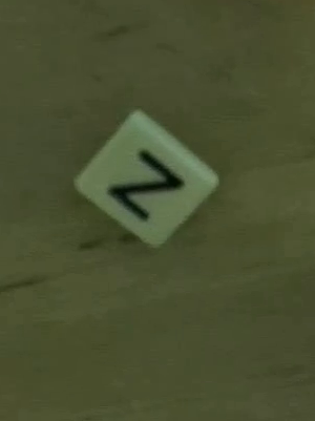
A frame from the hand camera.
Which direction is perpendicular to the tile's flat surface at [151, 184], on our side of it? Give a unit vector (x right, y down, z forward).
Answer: x=-0.19, y=0.40, z=-0.90
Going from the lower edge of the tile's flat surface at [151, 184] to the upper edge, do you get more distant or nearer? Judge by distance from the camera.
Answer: Nearer
